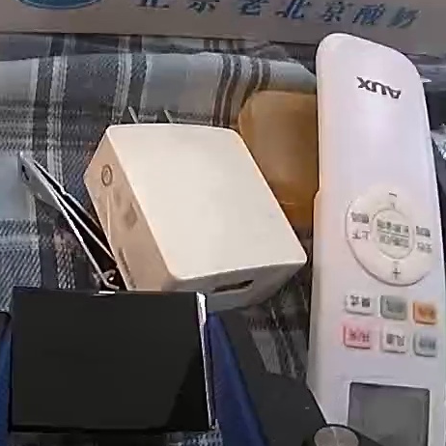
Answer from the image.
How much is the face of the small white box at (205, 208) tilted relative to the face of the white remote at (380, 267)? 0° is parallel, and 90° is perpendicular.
19 deg.
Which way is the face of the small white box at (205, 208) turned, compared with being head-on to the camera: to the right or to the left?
Right.
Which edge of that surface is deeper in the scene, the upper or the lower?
Upper.
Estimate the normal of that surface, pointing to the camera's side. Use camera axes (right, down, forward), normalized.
(0.44, -0.60, -0.67)
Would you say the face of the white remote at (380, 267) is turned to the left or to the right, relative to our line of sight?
Right.
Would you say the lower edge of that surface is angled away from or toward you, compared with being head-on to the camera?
Toward.
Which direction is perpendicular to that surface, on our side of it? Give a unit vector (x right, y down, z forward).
(0.29, -0.40, -0.87)
